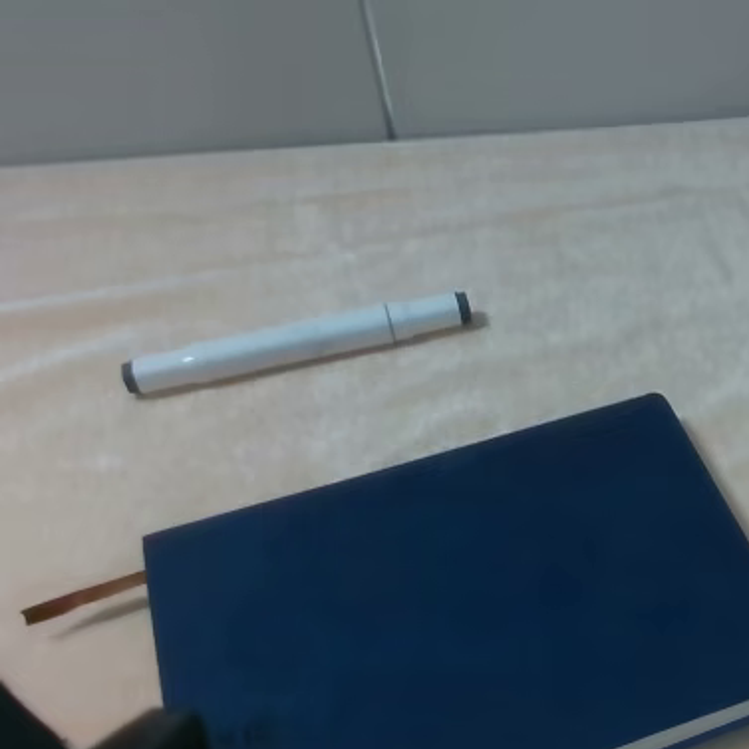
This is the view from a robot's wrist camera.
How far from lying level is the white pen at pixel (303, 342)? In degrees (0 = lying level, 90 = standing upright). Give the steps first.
Ends: right (470, 306); left (123, 380)
Axis, left to right (right, down, forward): [0.97, -0.23, 0.00]
Up: [-0.17, -0.72, -0.68]
Result: 0°.
